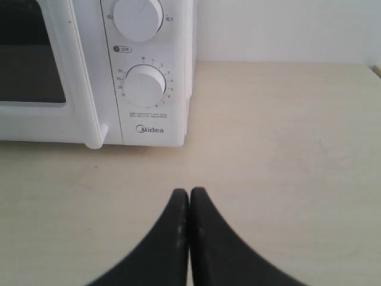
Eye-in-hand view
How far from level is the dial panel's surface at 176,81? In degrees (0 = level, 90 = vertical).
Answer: 87°
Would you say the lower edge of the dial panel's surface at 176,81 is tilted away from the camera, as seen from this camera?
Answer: Yes
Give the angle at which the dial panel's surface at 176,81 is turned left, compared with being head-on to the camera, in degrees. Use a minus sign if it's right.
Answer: 6
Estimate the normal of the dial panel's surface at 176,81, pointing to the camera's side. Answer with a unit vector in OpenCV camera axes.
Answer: [-0.06, 0.64, -0.76]
